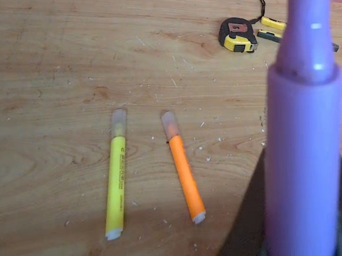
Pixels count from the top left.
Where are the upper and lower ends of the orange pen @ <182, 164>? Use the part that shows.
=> <166, 112> and <200, 222>
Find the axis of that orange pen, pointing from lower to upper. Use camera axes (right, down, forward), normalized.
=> x=-0.33, y=-0.85, z=0.41
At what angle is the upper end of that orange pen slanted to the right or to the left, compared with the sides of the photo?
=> 17 degrees left
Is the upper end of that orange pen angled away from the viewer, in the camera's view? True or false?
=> true
